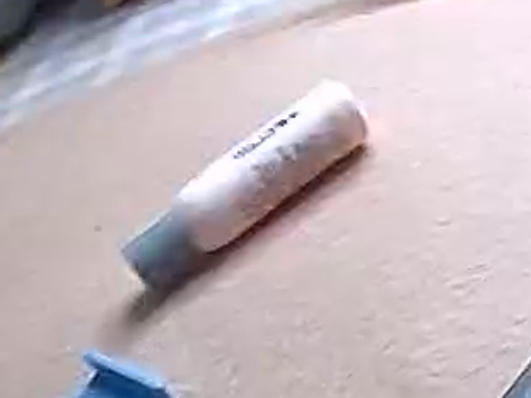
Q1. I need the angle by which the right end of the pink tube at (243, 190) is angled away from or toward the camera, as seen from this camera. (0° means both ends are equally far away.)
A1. away from the camera by 5°

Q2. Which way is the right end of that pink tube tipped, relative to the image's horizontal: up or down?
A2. up

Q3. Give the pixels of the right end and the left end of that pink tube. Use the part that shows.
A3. (359, 105) and (132, 281)

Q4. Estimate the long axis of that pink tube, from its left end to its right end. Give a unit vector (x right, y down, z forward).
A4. (0.80, -0.59, 0.09)

